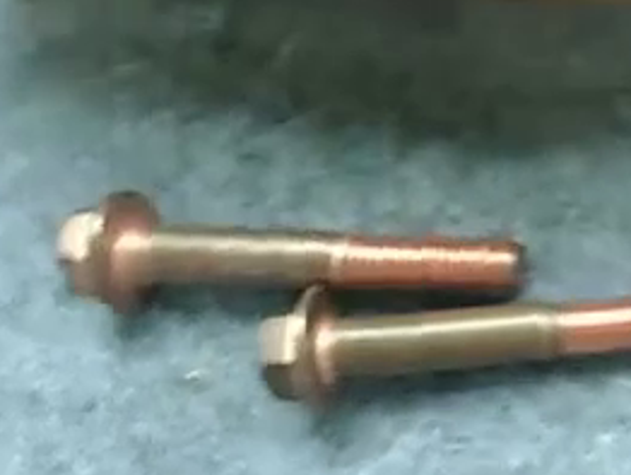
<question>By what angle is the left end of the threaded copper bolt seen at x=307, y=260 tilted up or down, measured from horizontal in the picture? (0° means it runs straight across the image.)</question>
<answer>up by 3 degrees</answer>
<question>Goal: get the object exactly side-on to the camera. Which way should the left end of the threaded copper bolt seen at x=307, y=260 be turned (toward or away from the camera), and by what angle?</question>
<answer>turn it toward the camera by 25 degrees</answer>
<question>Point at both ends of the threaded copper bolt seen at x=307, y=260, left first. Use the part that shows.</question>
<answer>x=58, y=246 and x=523, y=272</answer>
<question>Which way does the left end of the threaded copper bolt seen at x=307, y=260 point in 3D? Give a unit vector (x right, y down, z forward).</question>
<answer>[-0.92, -0.03, 0.40]</answer>
